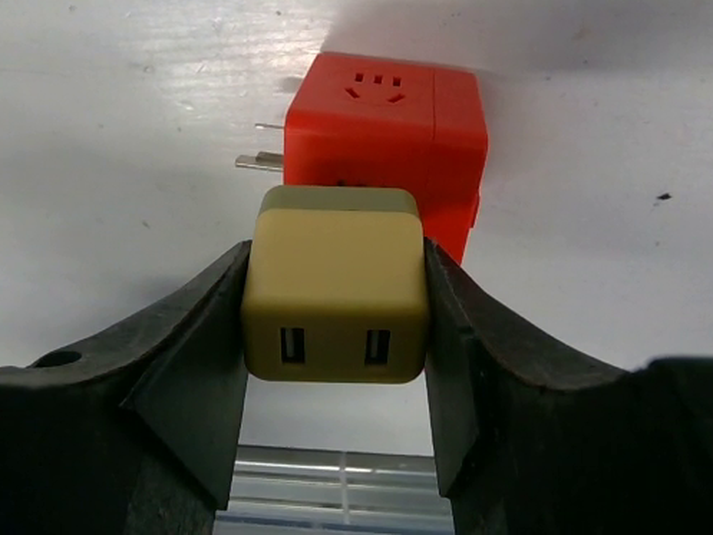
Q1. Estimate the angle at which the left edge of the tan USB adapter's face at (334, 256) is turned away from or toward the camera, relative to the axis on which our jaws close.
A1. Toward by 4°

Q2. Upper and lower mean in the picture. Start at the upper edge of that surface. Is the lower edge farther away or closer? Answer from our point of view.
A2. Closer

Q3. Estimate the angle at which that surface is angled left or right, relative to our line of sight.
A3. Right by 3°

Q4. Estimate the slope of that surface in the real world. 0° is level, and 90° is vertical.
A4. 82°

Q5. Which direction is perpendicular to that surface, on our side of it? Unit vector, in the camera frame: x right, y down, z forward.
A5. (0.06, -0.68, -0.74)

